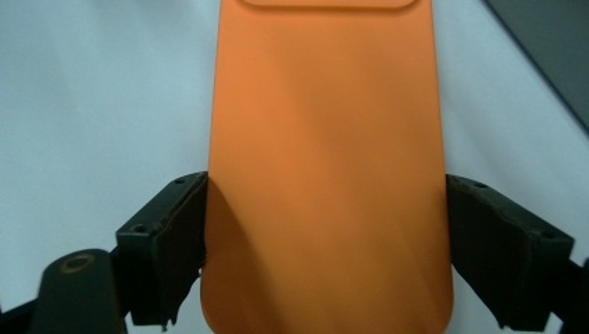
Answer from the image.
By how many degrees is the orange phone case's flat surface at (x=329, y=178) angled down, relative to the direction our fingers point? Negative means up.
-29
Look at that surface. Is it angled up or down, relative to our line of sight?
Up
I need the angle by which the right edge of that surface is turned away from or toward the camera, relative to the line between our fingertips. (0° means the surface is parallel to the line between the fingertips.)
Toward by 2 degrees
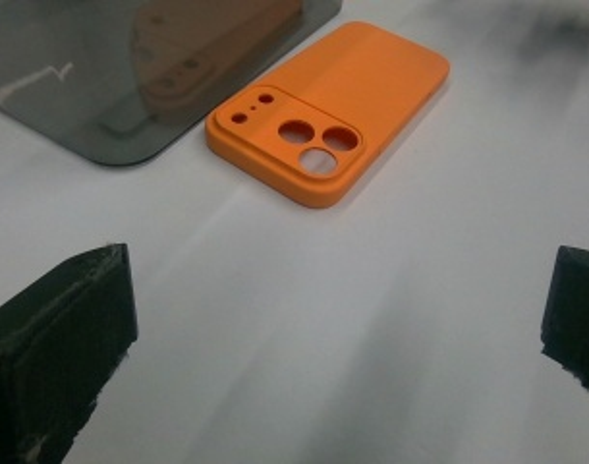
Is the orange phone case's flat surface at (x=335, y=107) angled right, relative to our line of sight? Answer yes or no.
Yes
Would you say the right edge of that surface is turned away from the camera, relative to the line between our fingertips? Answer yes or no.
Yes
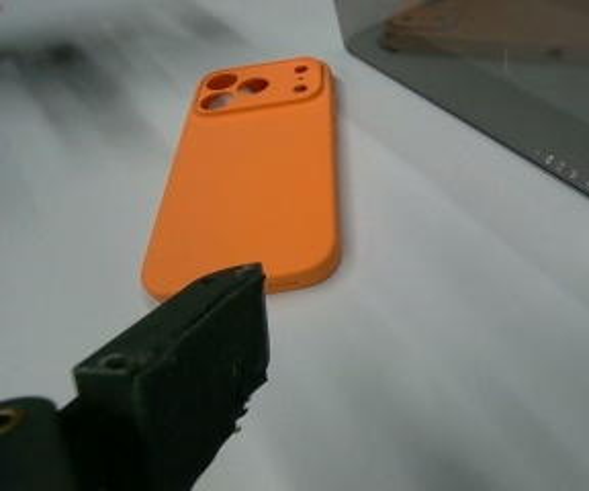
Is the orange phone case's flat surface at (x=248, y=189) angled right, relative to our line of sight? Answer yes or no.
No
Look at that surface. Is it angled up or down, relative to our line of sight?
Up
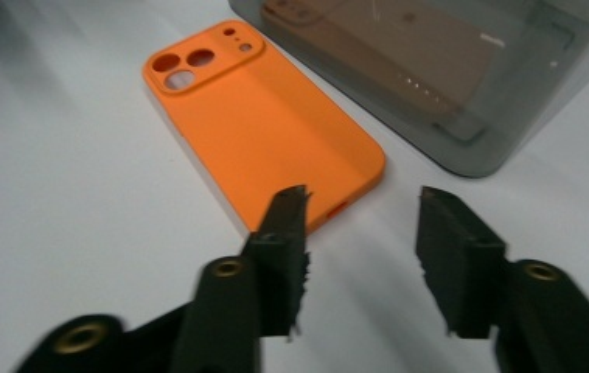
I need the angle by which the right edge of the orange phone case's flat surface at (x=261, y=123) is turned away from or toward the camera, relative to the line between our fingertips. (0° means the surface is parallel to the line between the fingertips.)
Toward by 3 degrees
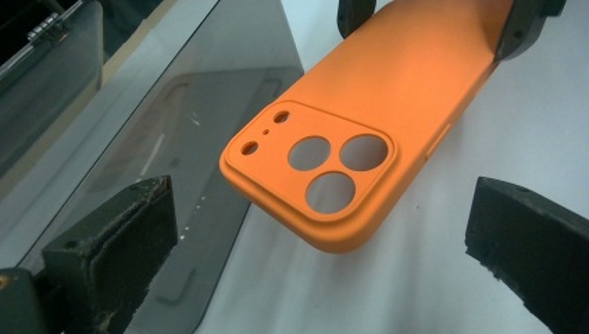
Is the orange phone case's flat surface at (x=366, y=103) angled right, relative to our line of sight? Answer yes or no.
No
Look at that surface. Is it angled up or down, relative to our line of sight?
Up
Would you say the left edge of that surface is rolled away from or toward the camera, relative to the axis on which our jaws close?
Away
